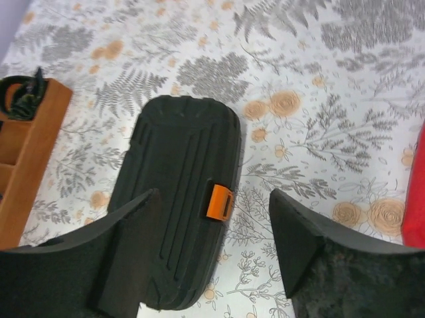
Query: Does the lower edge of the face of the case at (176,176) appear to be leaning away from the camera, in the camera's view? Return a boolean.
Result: false
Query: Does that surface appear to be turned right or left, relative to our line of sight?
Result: left
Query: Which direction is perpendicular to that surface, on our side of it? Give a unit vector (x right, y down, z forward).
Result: x=-0.36, y=-0.30, z=-0.88
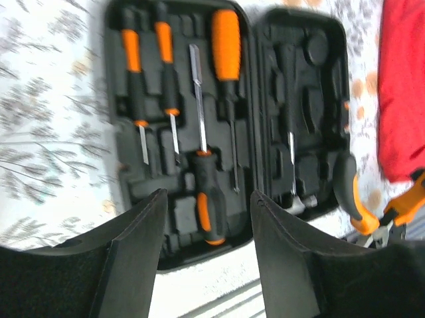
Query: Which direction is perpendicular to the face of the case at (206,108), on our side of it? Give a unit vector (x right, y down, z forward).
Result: x=0.48, y=0.08, z=-0.87
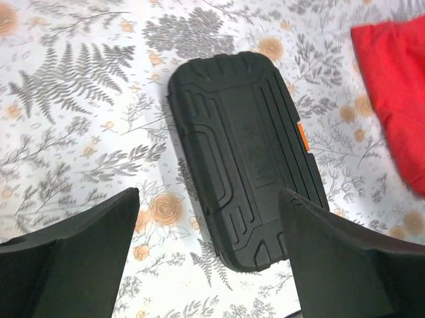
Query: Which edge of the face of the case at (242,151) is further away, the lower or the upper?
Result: the upper edge
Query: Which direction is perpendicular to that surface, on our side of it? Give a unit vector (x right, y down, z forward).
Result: x=0.21, y=-0.18, z=-0.96
